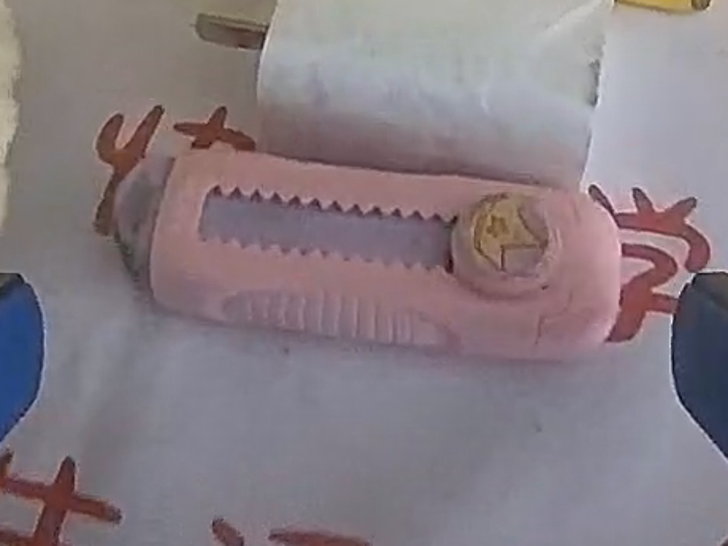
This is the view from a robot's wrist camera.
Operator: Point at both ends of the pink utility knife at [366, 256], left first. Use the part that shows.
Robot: [113, 219] and [619, 285]
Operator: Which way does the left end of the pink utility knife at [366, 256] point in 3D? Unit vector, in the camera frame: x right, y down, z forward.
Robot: (-0.98, -0.13, 0.13)
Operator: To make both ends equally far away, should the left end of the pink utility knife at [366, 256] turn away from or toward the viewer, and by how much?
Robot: Turn it toward the viewer by 8 deg.
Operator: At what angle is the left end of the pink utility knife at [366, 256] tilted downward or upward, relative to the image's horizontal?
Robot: Upward by 7 deg.
